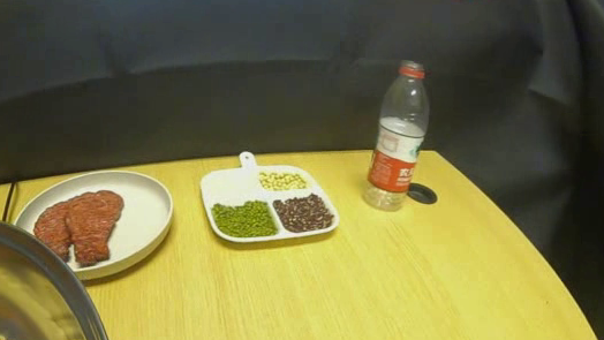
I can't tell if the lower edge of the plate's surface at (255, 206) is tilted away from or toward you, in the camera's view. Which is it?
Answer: toward me
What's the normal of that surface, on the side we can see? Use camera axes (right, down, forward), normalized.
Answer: (0.10, -0.84, -0.54)
